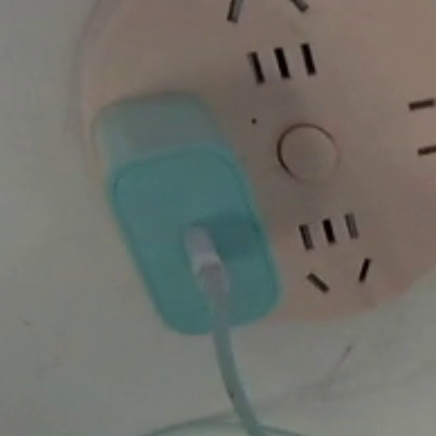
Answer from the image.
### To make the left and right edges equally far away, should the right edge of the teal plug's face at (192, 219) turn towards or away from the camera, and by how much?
Turn it towards the camera by 6°

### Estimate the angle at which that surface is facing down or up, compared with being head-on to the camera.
Down by 18°

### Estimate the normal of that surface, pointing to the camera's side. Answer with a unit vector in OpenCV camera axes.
[0.12, 0.31, -0.94]

